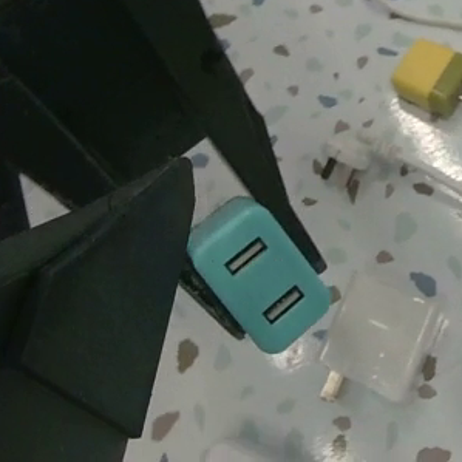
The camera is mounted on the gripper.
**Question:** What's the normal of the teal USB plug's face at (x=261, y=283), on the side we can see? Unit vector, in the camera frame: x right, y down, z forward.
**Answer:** (0.15, 0.16, -0.98)

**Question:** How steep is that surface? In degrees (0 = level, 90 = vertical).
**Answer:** 41 deg

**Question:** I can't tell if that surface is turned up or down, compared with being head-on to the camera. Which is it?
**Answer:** Down

